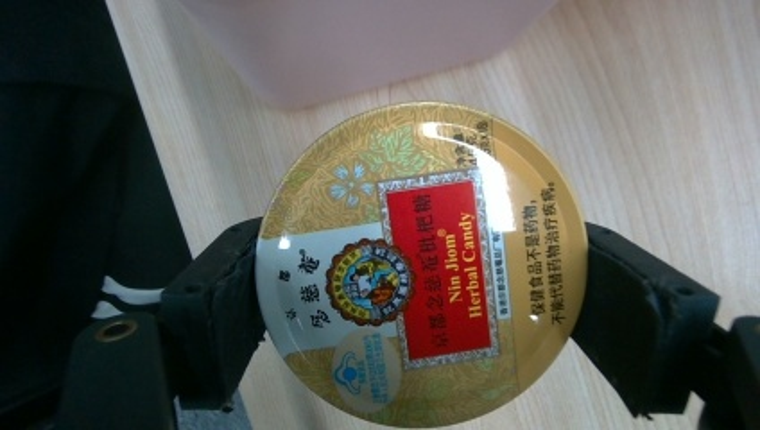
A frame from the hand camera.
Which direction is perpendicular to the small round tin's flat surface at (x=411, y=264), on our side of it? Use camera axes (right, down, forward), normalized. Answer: [0.02, 0.10, -0.99]
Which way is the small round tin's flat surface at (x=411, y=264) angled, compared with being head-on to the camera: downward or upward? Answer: downward
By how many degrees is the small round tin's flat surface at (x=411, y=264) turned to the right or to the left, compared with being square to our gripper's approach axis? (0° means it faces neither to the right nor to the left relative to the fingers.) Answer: 1 deg to the right
